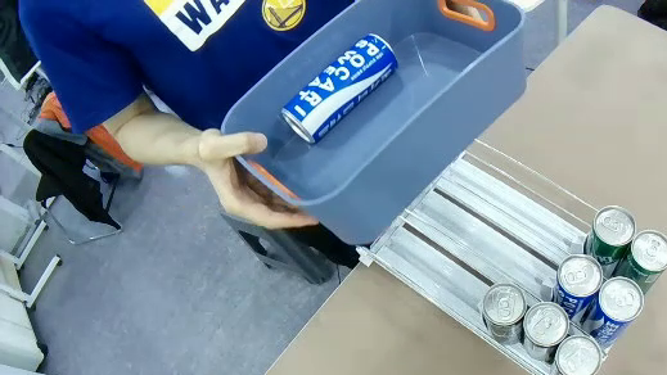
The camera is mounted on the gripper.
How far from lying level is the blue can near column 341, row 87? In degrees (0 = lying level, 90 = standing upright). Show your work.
Ends: right column 389, row 46; left column 294, row 130
Axis, left to right (right, down, forward): x=0.71, y=-0.70, z=0.06
Up: x=-0.36, y=-0.49, z=-0.79
Result: 2 degrees
